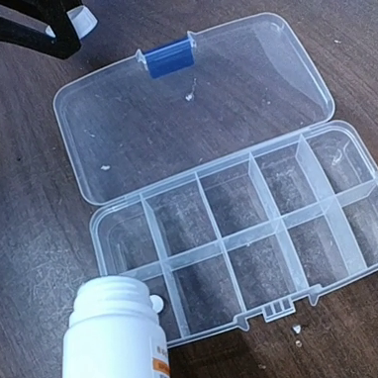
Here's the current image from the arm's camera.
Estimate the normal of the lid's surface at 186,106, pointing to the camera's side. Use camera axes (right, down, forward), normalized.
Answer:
(-0.15, -0.42, -0.90)
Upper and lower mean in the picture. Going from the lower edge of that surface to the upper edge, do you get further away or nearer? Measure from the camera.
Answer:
Further away.
